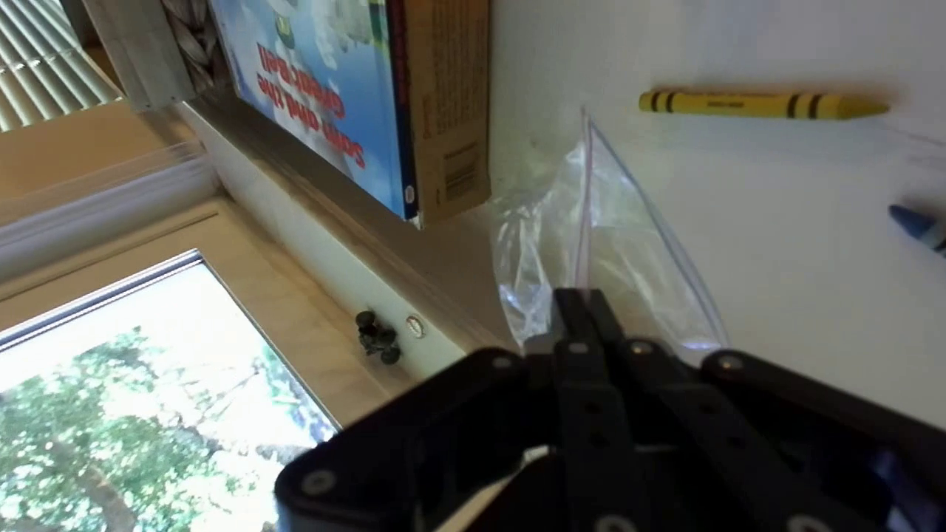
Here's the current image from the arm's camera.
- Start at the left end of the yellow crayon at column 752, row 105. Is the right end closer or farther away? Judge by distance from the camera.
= closer
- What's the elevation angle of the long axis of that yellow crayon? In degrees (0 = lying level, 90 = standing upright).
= 1°
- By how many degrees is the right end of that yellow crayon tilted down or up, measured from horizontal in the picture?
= 2° down
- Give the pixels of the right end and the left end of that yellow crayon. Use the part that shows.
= column 888, row 110 and column 638, row 101
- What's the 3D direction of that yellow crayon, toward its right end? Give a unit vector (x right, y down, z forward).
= [0.66, 0.24, -0.71]
